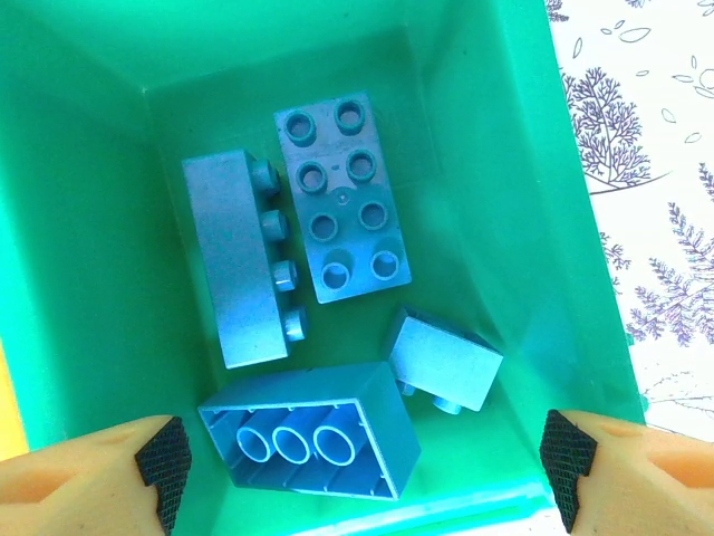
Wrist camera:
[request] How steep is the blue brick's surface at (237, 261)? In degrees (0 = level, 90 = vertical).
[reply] 3 deg
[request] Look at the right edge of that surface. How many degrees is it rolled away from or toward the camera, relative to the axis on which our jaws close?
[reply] Away from the camera by 3 deg
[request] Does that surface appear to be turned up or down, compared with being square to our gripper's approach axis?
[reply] Up
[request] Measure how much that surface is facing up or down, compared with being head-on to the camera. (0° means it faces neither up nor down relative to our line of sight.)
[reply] 0 deg
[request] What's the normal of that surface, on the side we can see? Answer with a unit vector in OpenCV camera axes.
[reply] (0.04, 0.02, -1.00)
